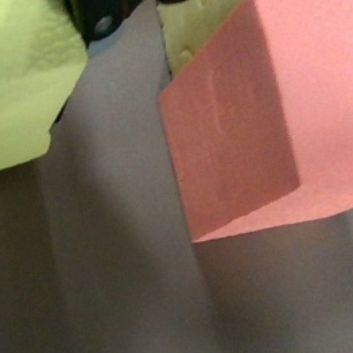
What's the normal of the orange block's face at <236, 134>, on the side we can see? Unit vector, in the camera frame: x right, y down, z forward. x=-0.85, y=0.08, z=-0.51
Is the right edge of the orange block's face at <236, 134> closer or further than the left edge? closer
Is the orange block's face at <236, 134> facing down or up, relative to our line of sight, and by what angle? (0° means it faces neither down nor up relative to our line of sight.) 4° down
